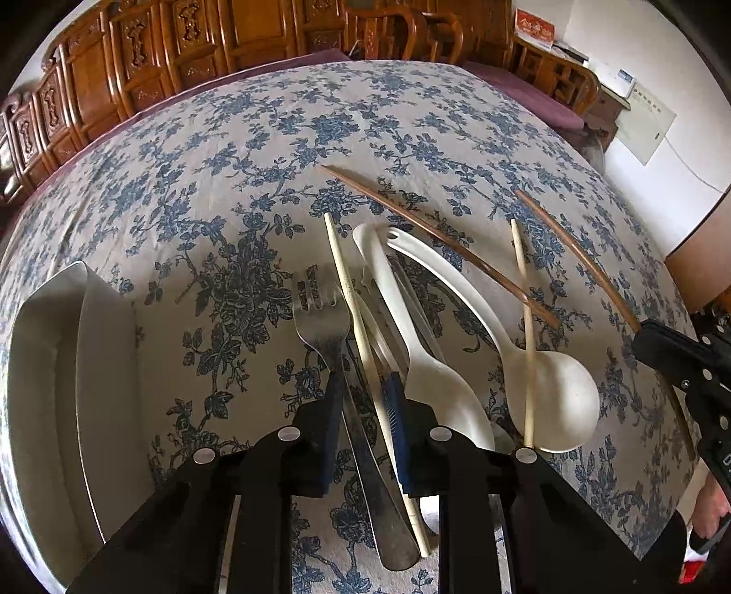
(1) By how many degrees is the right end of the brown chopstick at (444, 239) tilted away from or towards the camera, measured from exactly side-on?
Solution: 15 deg towards.
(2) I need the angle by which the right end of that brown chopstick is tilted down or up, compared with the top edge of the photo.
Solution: 34 deg down.
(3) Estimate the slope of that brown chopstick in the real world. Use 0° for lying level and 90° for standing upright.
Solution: 2 deg.
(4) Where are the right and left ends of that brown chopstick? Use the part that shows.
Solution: (558, 326) and (320, 166)
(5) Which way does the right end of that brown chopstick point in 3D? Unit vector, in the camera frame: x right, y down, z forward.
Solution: (0.75, 0.59, -0.30)
